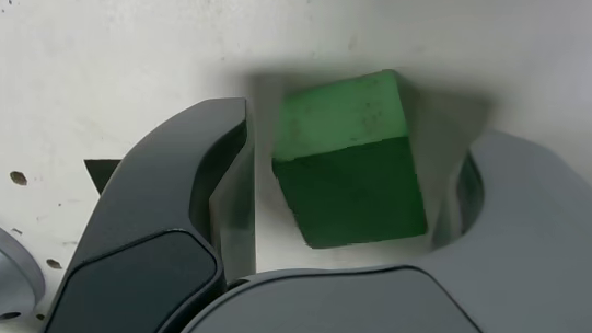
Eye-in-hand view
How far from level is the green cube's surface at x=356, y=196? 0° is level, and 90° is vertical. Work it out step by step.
Normal (right, down, forward): (-0.07, 0.57, -0.82)
Up: (-0.06, 0.63, -0.77)
Result: 4°
